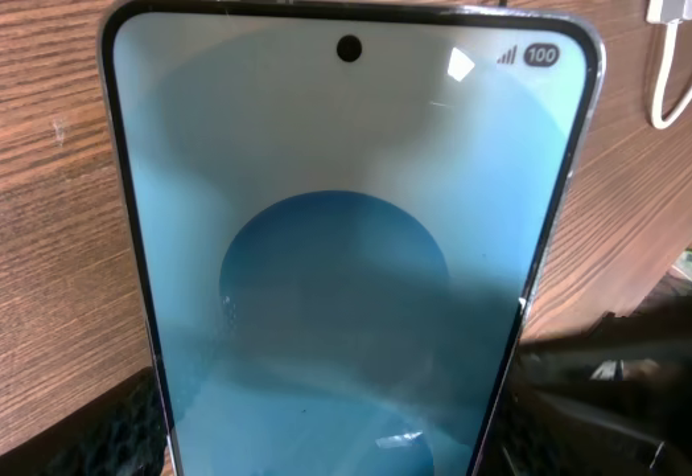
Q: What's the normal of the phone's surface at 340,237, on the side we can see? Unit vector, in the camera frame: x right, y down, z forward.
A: x=0.02, y=0.41, z=-0.91
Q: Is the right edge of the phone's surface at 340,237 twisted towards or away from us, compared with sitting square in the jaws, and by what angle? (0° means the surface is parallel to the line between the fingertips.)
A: 1 degree towards us
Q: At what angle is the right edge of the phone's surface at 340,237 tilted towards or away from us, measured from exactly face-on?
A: 1 degree away from us
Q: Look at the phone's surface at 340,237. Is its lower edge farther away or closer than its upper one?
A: Farther away
